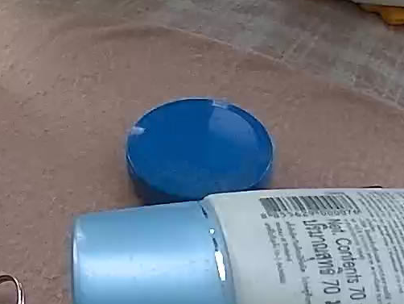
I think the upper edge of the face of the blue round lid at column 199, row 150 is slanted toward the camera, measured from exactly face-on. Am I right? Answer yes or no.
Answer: No.
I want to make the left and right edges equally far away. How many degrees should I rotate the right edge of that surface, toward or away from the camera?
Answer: Turn it 2° toward the camera.
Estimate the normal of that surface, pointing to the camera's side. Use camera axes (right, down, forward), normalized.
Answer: (0.03, -0.70, -0.71)
